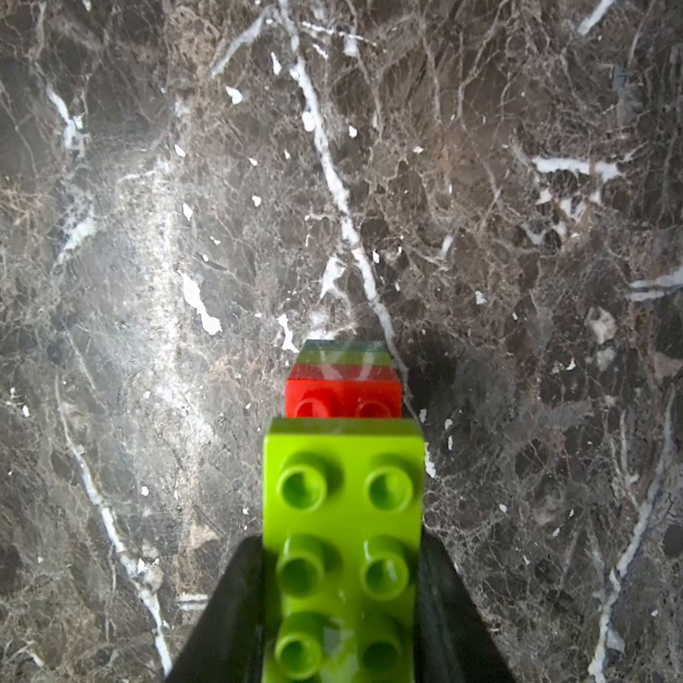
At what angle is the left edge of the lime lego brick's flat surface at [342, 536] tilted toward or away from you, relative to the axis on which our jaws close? toward me by 1°
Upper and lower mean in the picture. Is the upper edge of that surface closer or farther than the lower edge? closer
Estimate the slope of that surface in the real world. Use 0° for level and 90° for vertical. 7°
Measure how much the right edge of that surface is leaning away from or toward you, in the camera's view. away from me by 2°
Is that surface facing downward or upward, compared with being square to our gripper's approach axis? upward
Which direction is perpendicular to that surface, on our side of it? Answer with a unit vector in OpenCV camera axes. [0.03, 0.11, -0.99]
